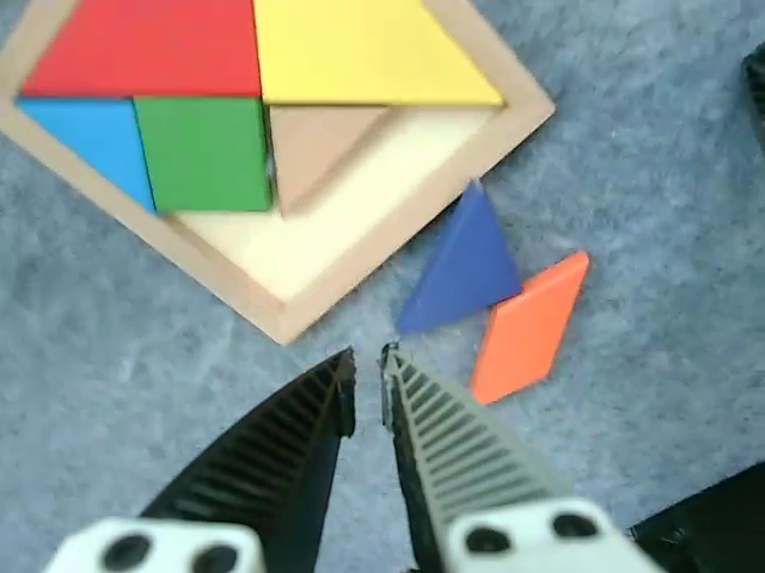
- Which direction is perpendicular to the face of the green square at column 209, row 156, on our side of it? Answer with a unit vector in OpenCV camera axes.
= (-0.02, 0.48, -0.88)
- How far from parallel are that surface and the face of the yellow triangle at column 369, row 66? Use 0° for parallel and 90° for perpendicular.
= 1°
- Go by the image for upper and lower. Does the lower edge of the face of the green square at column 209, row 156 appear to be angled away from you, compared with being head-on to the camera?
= Yes
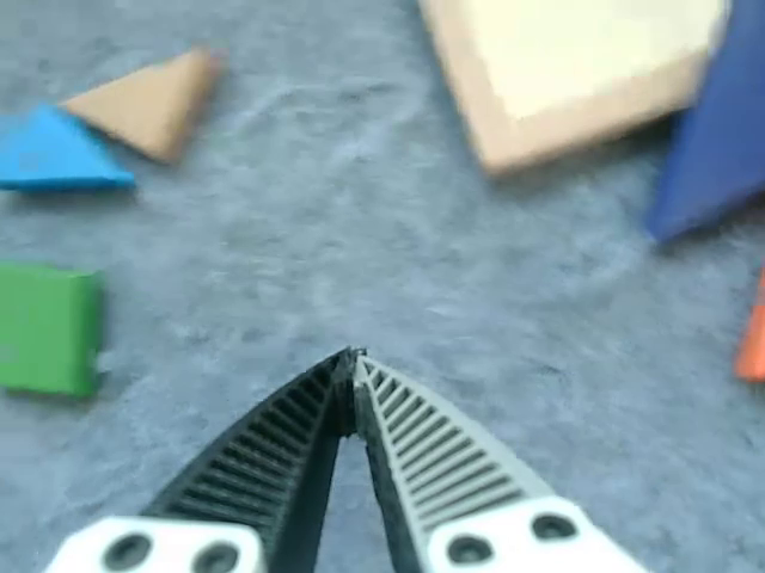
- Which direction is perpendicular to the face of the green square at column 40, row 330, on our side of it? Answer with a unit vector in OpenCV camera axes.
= (-0.14, -0.04, -0.99)
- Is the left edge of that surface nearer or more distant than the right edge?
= More distant
